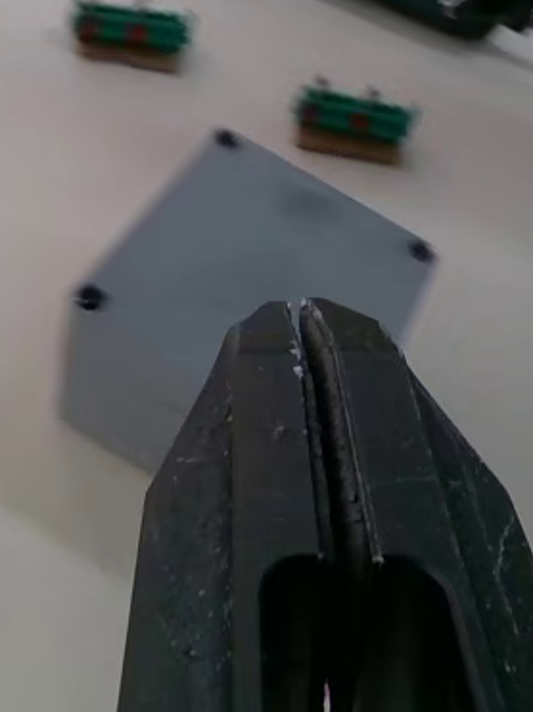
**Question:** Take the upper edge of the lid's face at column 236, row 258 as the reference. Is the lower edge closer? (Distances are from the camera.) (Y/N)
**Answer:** Y

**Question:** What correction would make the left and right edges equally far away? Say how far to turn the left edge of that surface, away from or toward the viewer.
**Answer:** turn it 19° away from the viewer

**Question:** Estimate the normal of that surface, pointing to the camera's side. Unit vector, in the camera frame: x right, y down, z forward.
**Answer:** (0.30, -0.49, -0.82)

